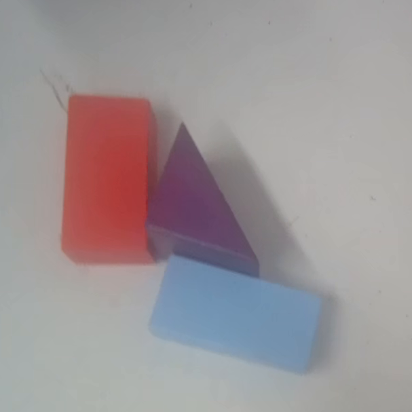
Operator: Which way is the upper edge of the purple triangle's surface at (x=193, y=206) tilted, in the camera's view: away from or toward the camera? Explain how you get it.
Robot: Normal (right, down, forward): x=0.24, y=-0.60, z=-0.76
Result: away from the camera
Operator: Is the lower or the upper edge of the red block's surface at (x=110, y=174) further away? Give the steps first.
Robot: Normal (right, down, forward): x=-0.07, y=-0.40, z=-0.91
Result: the upper edge
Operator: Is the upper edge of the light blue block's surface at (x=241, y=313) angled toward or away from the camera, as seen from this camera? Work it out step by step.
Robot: Normal (right, down, forward): x=0.10, y=-0.54, z=-0.83
Result: away from the camera
